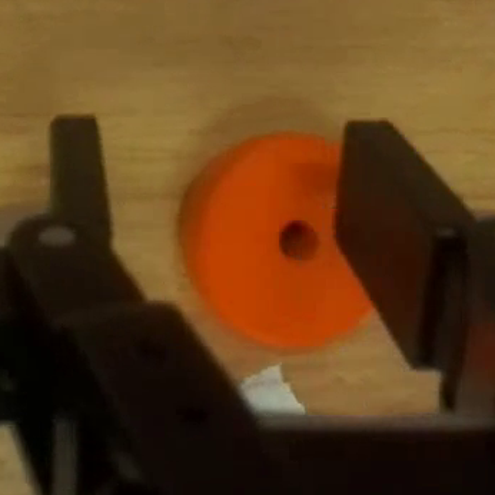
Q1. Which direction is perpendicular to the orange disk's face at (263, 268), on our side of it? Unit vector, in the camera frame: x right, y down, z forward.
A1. (0.39, 0.17, -0.91)

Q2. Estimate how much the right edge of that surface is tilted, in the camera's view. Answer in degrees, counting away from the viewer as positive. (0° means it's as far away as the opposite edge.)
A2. 24

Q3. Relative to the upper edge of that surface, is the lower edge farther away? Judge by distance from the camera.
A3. Yes.

